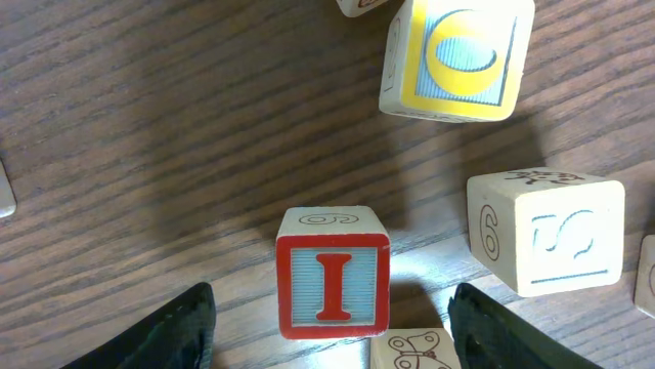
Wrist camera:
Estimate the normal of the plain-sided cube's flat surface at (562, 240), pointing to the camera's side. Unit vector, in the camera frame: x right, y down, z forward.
(0.03, 0.18, -0.98)
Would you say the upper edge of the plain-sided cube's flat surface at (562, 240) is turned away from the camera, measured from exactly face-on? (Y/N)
N
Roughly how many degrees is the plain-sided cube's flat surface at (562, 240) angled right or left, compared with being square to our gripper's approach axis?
right by 2 degrees
